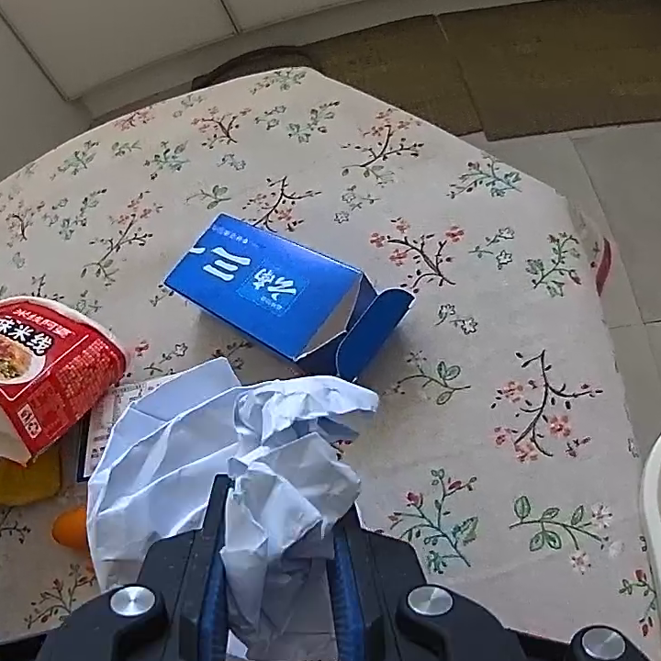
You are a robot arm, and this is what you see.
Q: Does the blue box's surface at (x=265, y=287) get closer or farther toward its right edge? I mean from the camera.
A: closer
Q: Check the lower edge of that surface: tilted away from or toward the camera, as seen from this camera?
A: toward the camera
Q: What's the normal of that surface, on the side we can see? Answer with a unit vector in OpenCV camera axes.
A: (-0.29, -0.51, -0.81)
